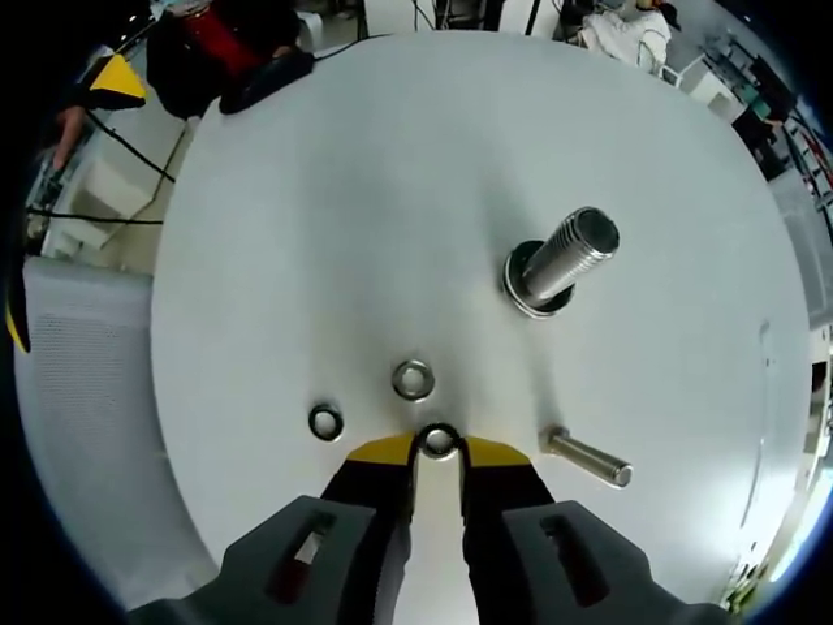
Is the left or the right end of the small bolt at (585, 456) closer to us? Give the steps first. Ends: right (631, 480); left (540, 431)
Axis, left to right (right, down, forward): [-0.08, -0.21, -0.98]
Result: the right end
